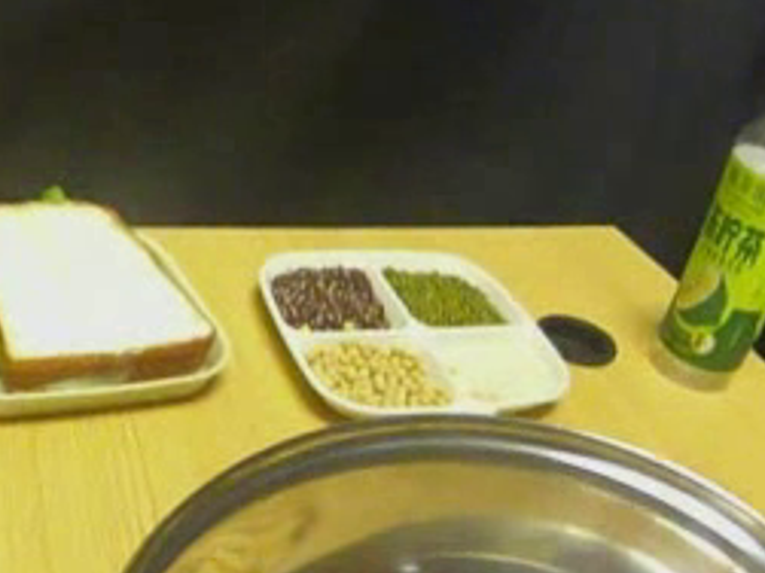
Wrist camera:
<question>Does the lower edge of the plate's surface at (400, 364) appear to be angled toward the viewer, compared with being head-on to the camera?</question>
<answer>yes</answer>
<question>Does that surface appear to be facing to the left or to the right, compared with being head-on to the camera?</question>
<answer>right</answer>
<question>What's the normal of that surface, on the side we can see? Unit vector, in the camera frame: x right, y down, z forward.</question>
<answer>[0.23, -0.83, -0.51]</answer>
